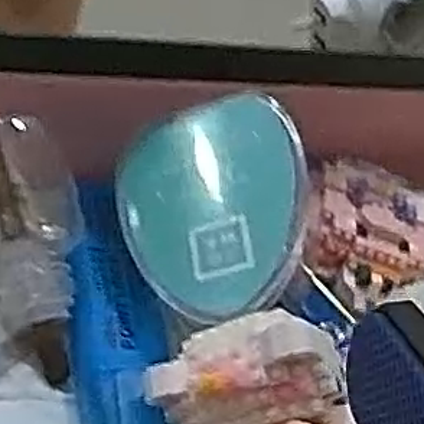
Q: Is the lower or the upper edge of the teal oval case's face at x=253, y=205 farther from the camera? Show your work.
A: Normal (right, down, forward): [-0.27, -0.50, -0.82]
Result: the upper edge
